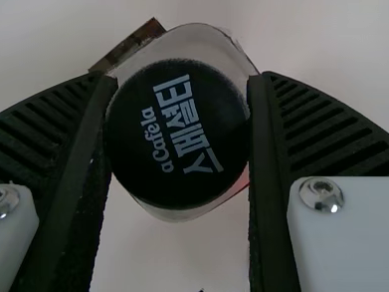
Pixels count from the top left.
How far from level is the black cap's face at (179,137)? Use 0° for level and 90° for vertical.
16 deg.
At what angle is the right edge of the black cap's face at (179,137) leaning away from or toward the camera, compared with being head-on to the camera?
2 deg toward.
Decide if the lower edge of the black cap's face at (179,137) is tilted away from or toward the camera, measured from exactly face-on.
Away.
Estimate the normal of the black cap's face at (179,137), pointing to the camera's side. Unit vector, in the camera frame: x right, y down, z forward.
x=0.00, y=0.33, z=-0.94
